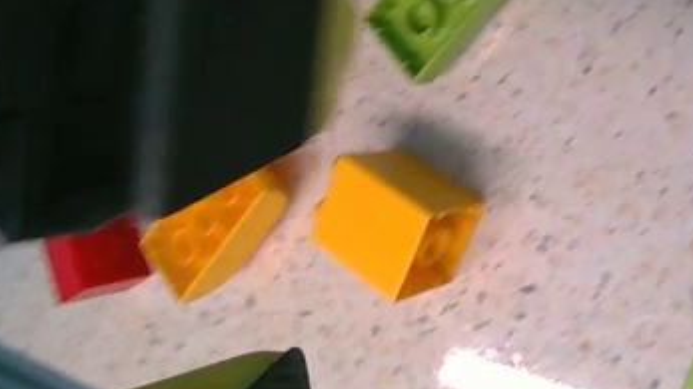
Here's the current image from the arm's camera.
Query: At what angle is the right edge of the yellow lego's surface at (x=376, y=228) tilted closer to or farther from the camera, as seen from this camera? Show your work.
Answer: Normal (right, down, forward): x=-0.66, y=0.10, z=-0.75
Result: closer to the camera by 39°
